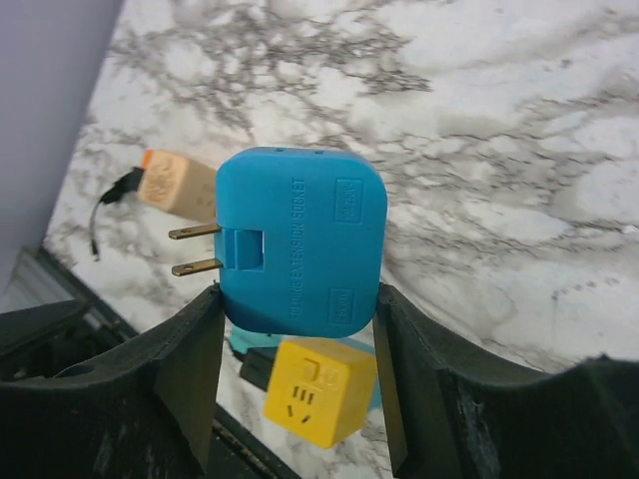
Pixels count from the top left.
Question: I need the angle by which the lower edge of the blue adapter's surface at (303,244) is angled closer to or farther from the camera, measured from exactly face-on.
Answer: Farther from the camera by 19 degrees

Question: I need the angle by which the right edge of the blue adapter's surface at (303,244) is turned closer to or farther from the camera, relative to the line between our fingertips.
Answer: Closer to the camera by 2 degrees

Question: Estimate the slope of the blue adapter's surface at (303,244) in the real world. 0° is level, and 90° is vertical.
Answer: 37 degrees

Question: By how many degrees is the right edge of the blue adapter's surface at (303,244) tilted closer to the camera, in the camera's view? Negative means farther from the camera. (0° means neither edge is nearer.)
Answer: 5

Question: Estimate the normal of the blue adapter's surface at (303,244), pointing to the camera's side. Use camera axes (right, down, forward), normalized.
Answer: (-0.05, 0.30, -0.95)

